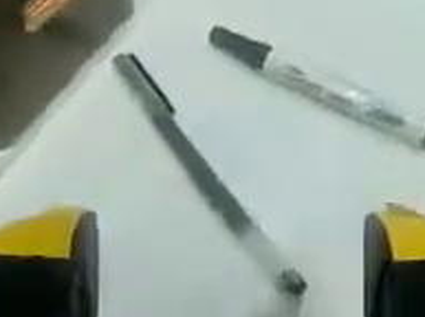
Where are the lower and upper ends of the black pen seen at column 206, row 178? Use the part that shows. column 299, row 297 and column 120, row 53
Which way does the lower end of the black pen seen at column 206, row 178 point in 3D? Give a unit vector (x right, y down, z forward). x=0.57, y=0.78, z=-0.26
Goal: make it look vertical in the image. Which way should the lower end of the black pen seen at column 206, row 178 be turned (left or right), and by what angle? turn it 36° left
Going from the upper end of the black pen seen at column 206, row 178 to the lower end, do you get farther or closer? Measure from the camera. closer
